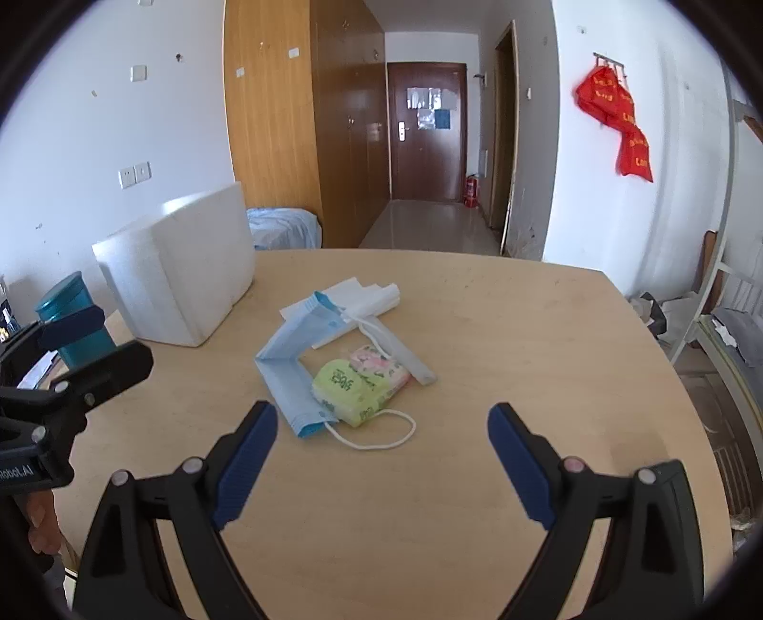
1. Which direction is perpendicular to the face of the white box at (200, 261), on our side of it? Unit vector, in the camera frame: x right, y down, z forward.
(0.99, 0.06, -0.14)
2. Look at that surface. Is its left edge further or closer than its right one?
Closer
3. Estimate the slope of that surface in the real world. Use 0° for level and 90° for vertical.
89°
